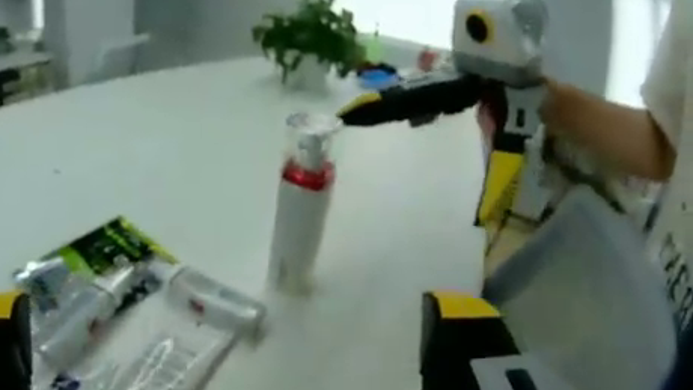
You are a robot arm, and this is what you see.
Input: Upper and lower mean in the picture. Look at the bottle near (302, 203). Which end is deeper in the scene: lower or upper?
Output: Lower
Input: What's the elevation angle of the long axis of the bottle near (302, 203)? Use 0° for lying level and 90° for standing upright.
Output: 87°
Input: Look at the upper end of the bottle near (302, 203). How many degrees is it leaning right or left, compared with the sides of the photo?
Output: 10° right
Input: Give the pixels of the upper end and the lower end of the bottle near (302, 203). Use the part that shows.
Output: (315, 113) and (284, 292)
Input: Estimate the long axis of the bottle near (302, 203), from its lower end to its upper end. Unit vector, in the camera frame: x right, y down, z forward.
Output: [0.20, -0.87, -0.45]
